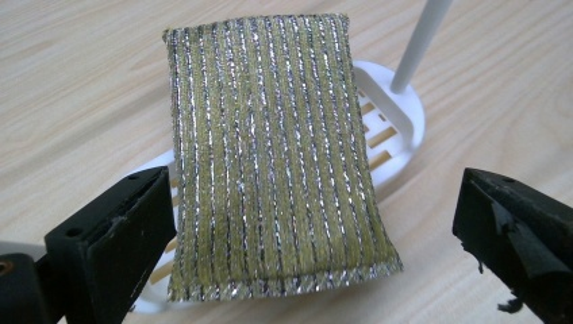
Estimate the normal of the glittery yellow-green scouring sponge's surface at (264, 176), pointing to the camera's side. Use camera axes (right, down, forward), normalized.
[0.02, -0.25, -0.97]

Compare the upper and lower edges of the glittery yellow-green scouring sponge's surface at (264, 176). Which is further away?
The upper edge

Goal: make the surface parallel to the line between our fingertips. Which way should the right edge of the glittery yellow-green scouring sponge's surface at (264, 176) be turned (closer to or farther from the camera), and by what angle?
Turn it closer to the camera by 1 deg

